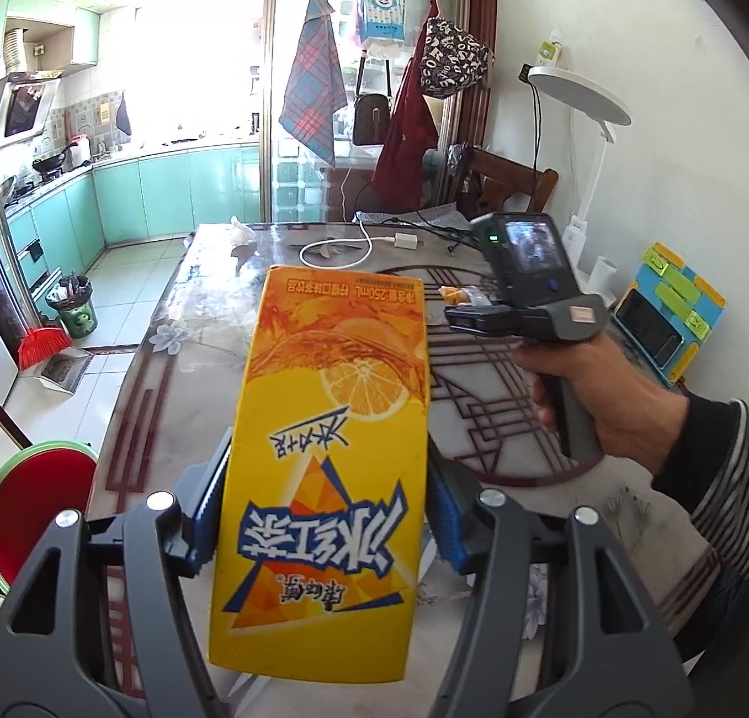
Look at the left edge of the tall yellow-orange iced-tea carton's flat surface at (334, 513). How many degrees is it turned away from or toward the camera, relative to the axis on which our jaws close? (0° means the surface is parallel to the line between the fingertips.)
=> 0°
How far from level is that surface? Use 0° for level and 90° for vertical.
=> 20°
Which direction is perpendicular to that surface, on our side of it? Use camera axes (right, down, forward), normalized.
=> (0.13, -0.47, -0.87)
